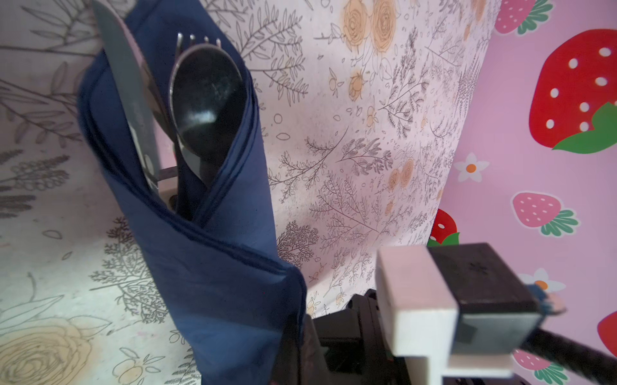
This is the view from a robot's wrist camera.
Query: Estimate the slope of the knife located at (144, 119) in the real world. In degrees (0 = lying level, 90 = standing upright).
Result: 2 deg.
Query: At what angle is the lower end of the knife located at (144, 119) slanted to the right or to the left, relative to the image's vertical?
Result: Right by 17 deg.
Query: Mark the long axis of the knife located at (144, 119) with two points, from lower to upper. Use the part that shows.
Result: (170, 205) and (109, 0)
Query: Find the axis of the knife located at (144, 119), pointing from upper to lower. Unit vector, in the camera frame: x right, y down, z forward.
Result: x=0.02, y=0.93, z=0.37
